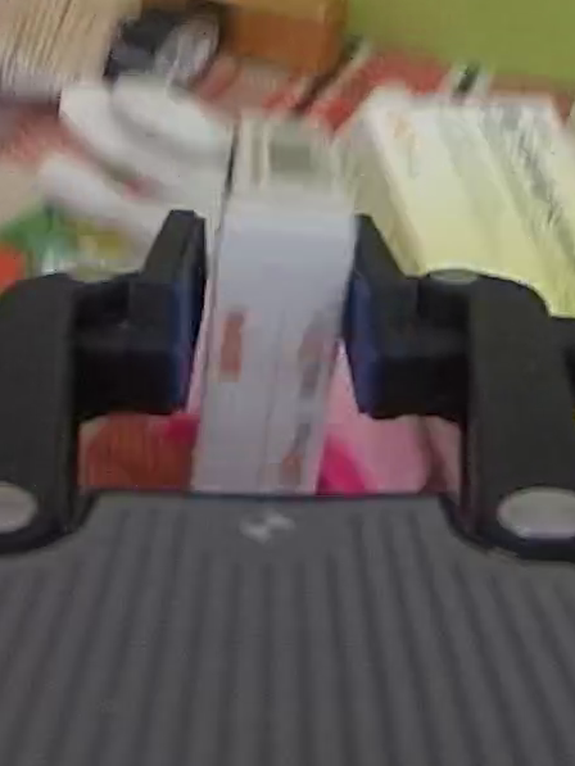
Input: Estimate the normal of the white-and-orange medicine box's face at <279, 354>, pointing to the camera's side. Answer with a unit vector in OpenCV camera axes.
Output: (-0.05, 0.37, -0.93)
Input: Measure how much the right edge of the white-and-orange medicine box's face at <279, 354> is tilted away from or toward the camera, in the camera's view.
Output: Toward by 4 degrees.
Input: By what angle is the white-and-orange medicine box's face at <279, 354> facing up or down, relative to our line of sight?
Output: Down by 20 degrees.
